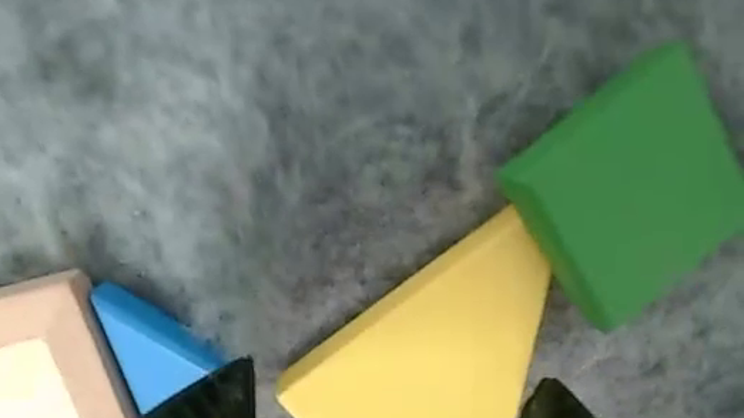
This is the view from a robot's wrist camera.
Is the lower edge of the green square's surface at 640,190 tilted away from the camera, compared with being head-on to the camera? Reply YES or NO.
YES
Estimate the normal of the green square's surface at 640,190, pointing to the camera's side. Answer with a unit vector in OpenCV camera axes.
(0.07, 0.24, -0.97)
